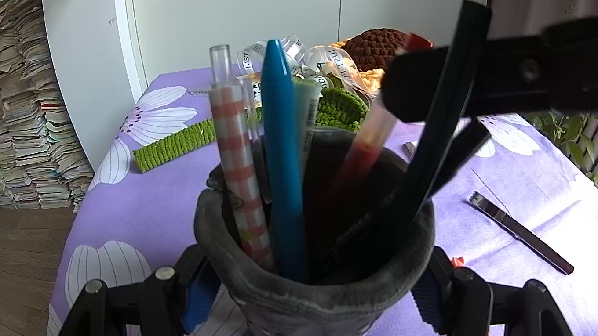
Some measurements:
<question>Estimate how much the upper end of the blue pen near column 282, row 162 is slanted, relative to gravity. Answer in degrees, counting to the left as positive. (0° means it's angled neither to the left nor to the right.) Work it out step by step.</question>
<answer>Ends: upper column 276, row 39; lower column 293, row 283
Axis, lower to upper (right, down, forward): x=-0.05, y=-0.96, z=-0.27
Up: x=0.00, y=-0.75, z=-0.66
Result: 1</answer>
